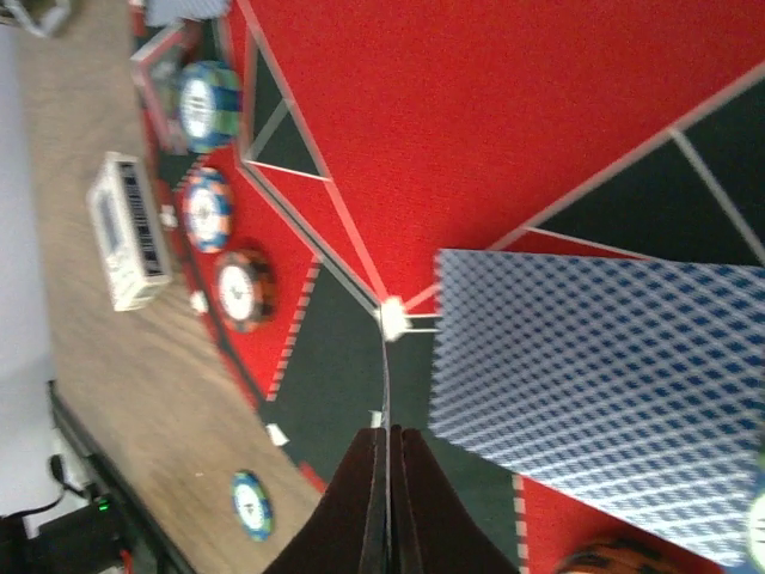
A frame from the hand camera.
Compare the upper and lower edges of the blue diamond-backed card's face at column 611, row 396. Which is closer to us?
the upper edge
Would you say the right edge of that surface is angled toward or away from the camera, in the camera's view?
toward the camera
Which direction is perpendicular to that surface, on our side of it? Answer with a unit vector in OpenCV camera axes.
(-0.70, 0.11, -0.71)
